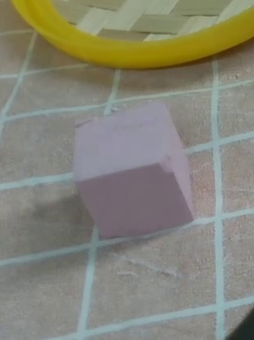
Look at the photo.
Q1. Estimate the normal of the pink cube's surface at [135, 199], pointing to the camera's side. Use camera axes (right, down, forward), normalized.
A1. [-0.01, 0.70, -0.71]

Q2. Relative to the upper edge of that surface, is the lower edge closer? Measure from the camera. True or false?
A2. false

